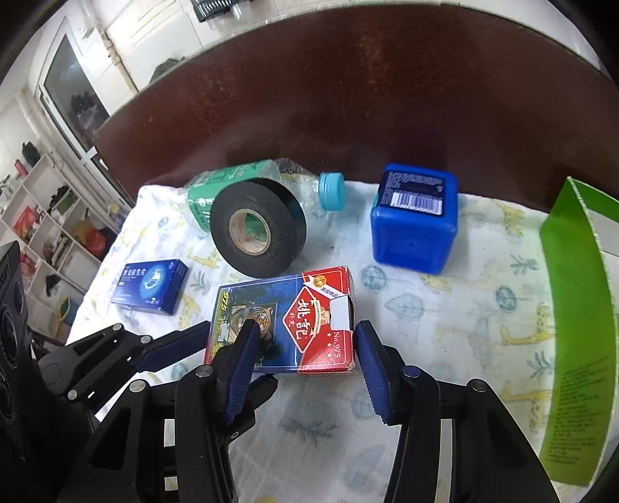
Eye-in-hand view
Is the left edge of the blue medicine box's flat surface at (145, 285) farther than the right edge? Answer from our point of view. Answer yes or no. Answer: Yes.
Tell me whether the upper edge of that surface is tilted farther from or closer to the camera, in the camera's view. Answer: Farther.
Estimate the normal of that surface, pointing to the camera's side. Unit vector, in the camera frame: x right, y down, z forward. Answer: [-0.24, -0.57, -0.79]
